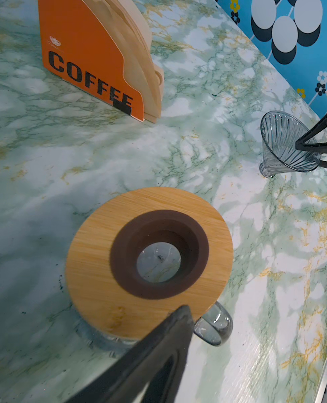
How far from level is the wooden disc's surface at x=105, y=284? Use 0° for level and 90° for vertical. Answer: 0°
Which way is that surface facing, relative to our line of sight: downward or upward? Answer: upward
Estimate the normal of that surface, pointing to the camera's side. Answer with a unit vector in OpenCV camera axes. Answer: (0.13, -0.44, -0.89)
